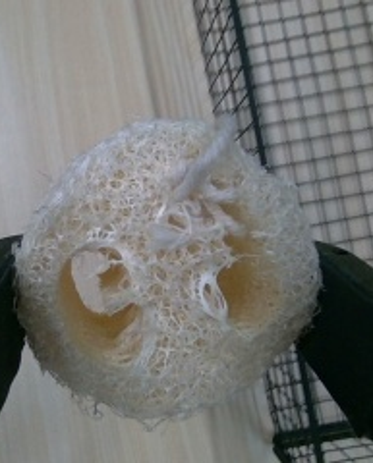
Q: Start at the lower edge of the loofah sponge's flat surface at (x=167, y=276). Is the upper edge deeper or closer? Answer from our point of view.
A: closer
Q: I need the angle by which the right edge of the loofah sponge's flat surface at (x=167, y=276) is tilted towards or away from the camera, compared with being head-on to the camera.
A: 8 deg away from the camera
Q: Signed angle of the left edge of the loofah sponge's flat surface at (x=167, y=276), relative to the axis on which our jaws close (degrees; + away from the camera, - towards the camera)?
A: -1
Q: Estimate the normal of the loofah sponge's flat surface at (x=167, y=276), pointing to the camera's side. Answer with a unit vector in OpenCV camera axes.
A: [0.18, 0.17, -0.97]
